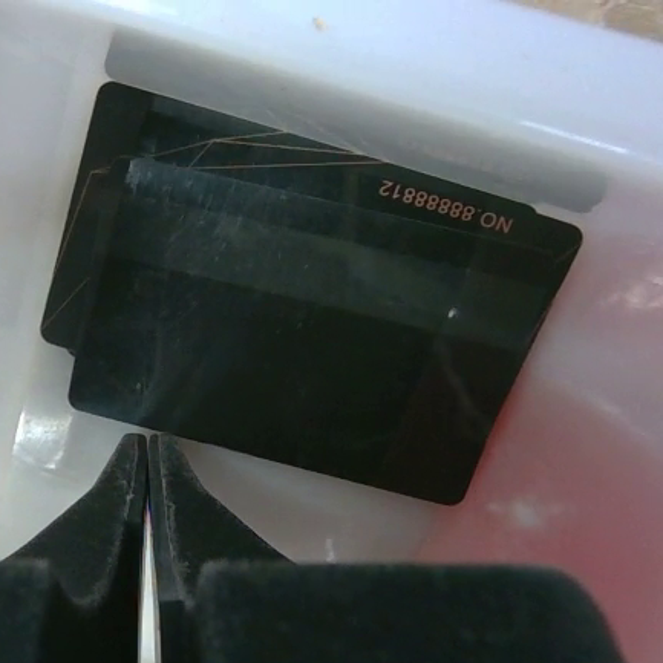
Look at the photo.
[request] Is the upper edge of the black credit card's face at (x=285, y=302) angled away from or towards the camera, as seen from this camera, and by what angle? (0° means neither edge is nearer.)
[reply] Towards by 11°.
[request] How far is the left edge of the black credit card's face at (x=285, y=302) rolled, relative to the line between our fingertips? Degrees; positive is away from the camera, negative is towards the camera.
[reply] 8
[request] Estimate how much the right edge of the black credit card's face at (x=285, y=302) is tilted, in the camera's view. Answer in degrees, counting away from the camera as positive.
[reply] 3
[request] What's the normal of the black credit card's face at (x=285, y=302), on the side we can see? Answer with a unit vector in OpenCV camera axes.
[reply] x=0.12, y=0.24, z=-0.96
